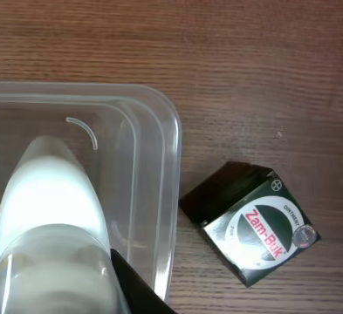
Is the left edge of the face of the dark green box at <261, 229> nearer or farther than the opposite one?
Nearer.

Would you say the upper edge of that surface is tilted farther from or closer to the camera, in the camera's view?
Closer to the camera.

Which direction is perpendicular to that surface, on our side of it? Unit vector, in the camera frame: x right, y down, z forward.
[0.38, 0.19, -0.91]

